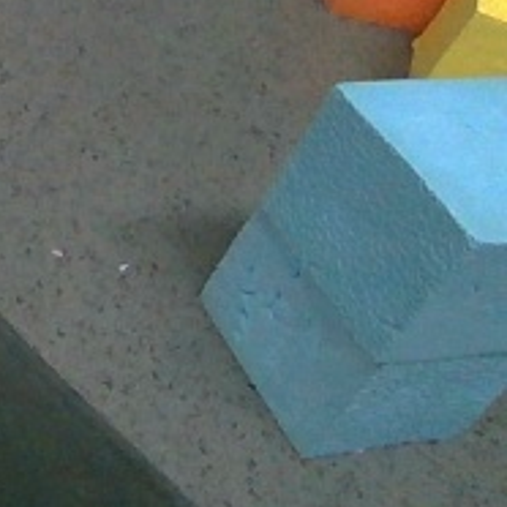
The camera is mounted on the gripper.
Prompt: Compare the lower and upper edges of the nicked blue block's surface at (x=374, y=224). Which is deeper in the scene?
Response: the lower edge

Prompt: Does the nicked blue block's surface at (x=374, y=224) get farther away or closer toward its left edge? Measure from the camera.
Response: farther away

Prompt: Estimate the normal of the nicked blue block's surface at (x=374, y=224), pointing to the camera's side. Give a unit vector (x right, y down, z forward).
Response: x=-0.78, y=0.15, z=-0.61

